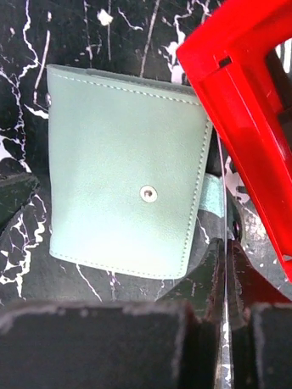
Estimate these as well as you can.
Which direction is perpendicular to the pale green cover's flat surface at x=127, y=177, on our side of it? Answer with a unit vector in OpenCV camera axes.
(-0.27, 0.33, -0.90)

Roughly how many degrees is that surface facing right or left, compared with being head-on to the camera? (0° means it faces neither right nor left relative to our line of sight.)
Left by 19°.

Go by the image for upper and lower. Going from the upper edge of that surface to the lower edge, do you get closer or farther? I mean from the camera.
Farther.

